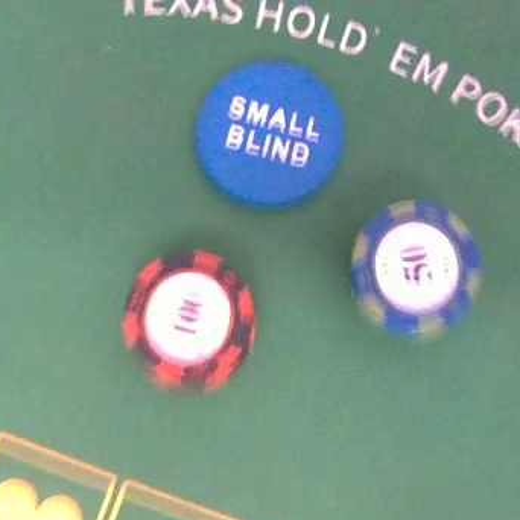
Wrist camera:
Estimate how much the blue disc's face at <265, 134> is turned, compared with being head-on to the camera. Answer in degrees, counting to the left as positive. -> -10
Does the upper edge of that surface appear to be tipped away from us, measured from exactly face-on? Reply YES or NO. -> YES
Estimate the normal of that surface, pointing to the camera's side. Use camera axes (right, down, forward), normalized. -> (0.16, -0.20, -0.97)
